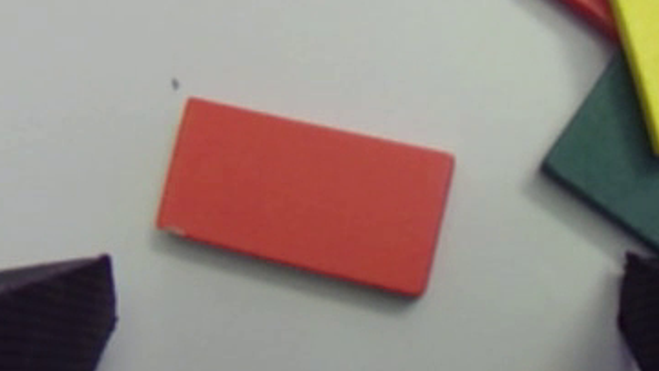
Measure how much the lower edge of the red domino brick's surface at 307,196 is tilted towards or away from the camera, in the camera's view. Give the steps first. Normal (right, down, forward): x=-0.19, y=-0.10, z=-0.98
Result: 5° towards
